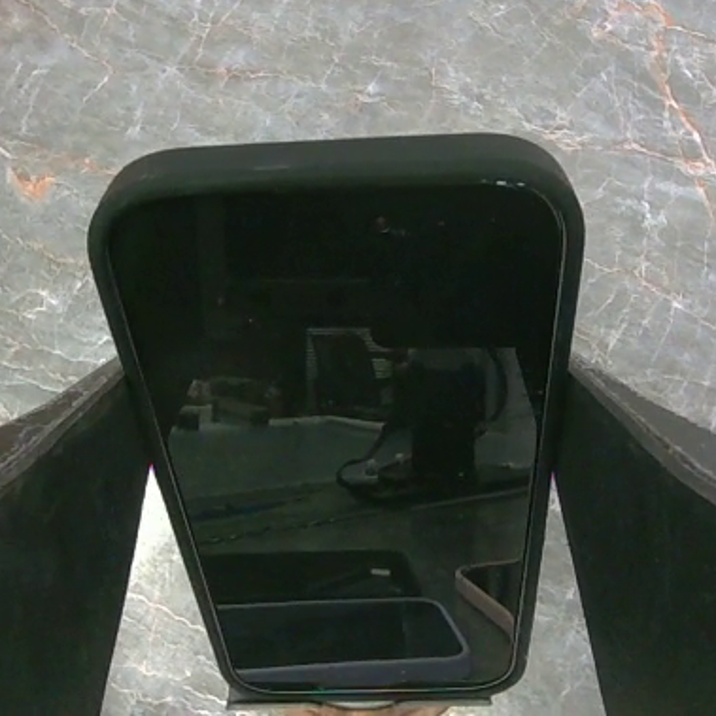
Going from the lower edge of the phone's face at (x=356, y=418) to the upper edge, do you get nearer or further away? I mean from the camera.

nearer

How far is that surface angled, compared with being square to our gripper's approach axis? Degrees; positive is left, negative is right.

1

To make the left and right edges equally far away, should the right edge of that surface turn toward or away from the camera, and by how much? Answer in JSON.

{"turn": "away", "degrees": 1}

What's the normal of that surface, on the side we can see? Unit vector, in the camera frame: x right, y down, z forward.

x=-0.01, y=0.65, z=-0.76

